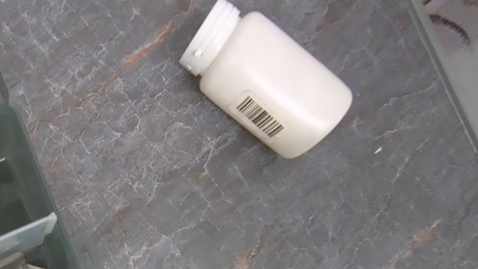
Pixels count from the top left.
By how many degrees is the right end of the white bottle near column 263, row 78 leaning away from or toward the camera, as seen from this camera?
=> 8 deg away
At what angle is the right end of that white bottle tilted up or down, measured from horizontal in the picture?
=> 40 deg down
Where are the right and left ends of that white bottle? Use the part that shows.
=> column 328, row 133 and column 200, row 26
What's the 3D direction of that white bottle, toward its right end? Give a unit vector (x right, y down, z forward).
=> x=0.75, y=0.64, z=0.17
